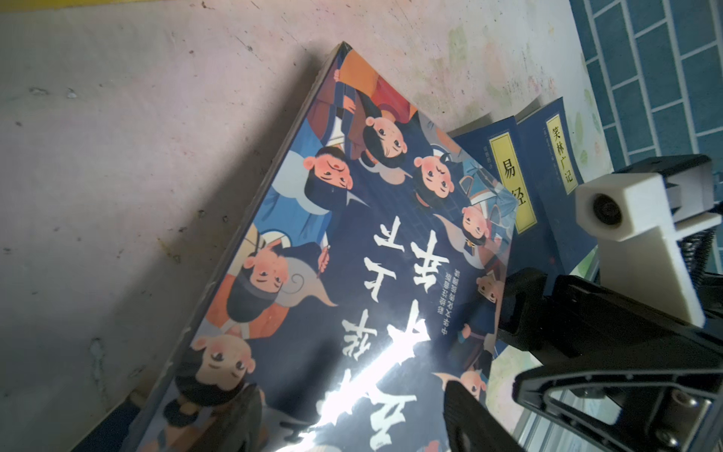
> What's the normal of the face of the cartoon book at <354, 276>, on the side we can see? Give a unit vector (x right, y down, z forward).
(0.50, -0.22, -0.84)
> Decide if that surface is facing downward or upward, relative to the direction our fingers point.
upward
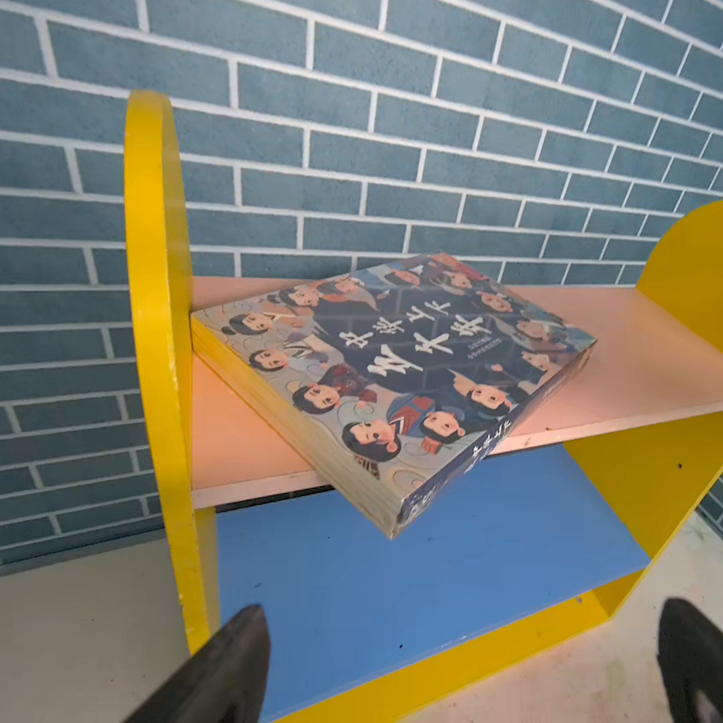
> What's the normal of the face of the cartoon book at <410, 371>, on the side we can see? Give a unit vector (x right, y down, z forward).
(0.09, -0.81, -0.58)
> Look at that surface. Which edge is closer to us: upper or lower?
the lower edge
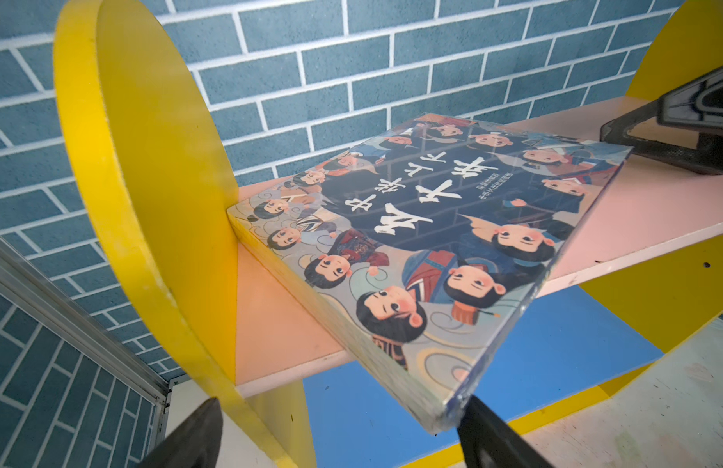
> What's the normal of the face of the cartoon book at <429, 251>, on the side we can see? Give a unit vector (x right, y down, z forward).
(-0.10, -0.81, -0.58)
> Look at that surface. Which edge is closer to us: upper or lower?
the lower edge
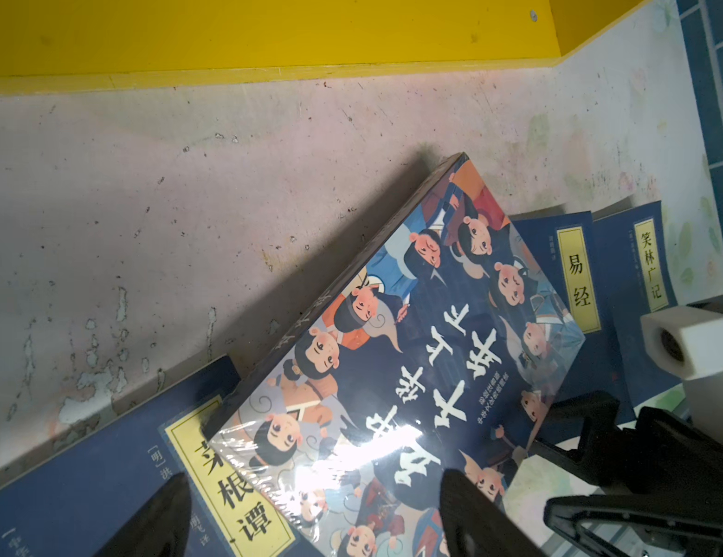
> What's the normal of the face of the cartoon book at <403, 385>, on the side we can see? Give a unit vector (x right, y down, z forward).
(0.51, -0.12, -0.85)
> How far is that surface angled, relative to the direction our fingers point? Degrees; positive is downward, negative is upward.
-30
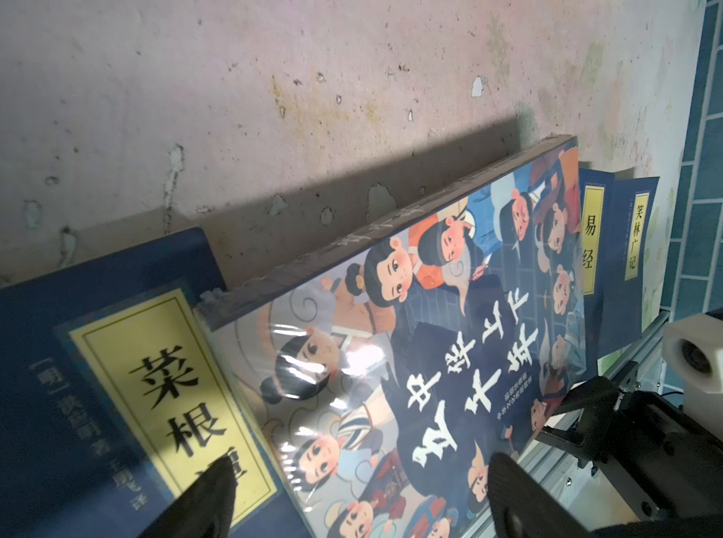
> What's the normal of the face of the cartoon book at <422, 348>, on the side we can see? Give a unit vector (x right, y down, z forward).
(0.55, 0.07, -0.83)
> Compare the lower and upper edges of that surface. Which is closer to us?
the upper edge
